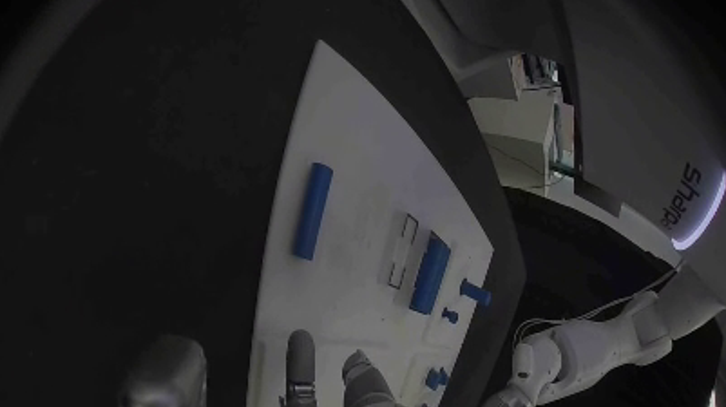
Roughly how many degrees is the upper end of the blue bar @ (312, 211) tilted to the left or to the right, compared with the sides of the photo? to the right by 13 degrees
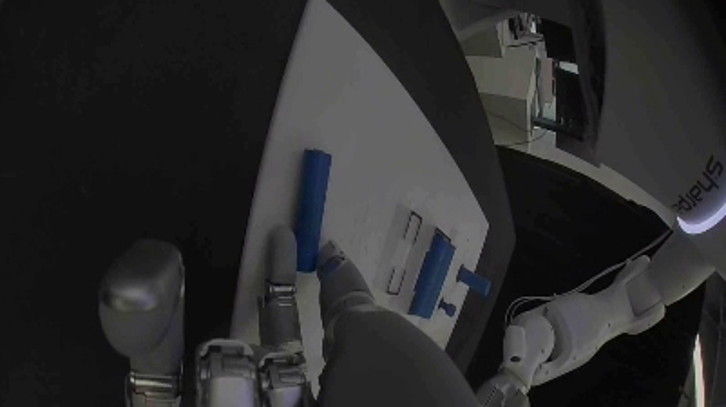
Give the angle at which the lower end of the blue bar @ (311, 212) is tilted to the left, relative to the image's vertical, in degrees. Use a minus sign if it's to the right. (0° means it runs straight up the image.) 6
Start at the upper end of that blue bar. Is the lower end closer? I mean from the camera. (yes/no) no
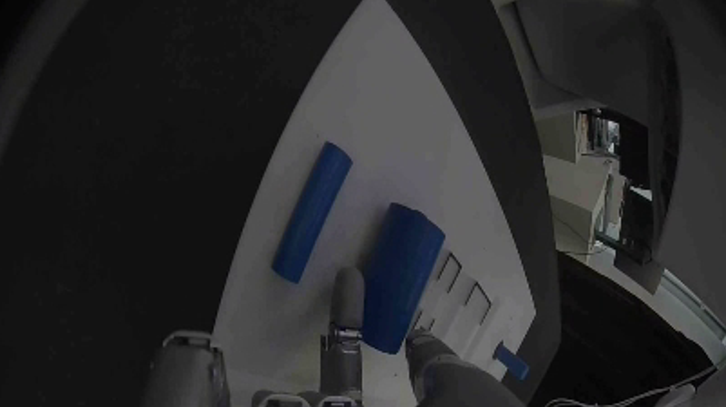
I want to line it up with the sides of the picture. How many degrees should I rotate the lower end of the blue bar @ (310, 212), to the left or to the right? turn it to the right by 23 degrees
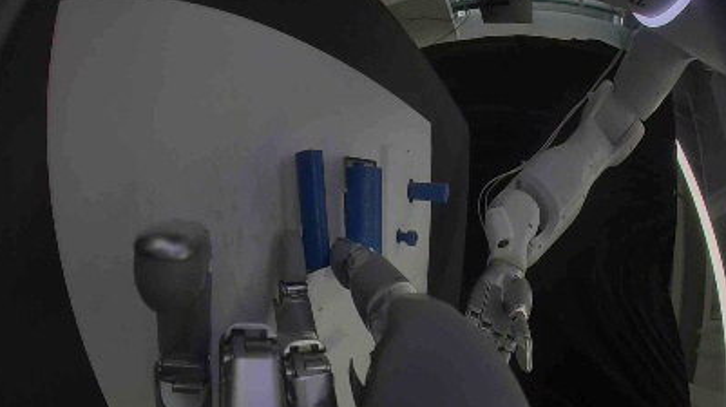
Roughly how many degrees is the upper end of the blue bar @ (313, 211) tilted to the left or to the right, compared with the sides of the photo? to the left by 5 degrees
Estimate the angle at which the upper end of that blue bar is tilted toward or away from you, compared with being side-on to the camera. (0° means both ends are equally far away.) toward me by 8 degrees
